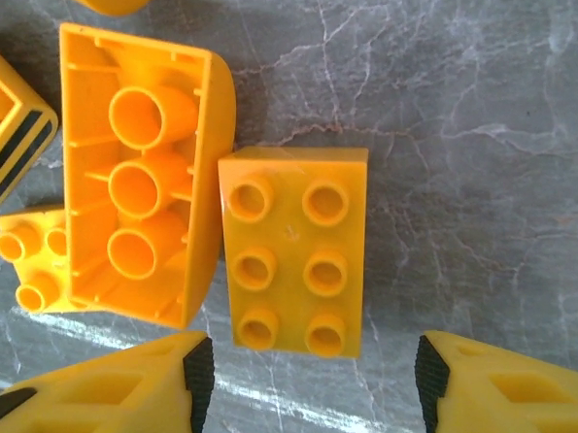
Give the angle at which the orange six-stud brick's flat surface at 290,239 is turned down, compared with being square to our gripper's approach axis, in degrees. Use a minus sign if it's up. -10
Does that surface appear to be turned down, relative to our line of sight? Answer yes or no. Yes.
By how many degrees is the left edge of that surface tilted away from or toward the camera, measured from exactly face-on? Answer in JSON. {"direction": "away", "degrees": 12}
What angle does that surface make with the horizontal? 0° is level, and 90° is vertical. 2 deg.
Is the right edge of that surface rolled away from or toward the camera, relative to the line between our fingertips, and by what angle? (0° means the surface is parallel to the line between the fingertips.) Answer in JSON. {"direction": "toward", "degrees": 8}
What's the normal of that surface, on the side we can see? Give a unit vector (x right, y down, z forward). [-0.20, 0.30, -0.93]
